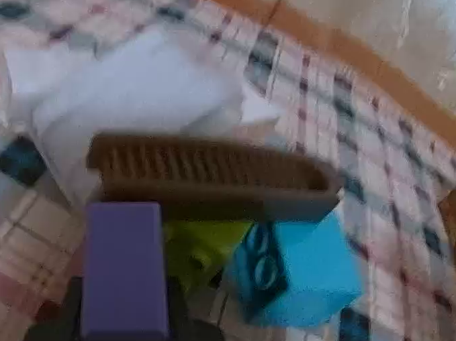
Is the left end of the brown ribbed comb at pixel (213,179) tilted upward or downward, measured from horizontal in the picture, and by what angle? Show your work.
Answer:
Ends: left (86,164); right (340,195)
Result: up by 7°
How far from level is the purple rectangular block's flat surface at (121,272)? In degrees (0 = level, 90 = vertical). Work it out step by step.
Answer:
Normal (right, down, forward): x=0.21, y=-0.65, z=-0.73
Up: x=0.46, y=-0.66, z=-0.60
Result: 16°
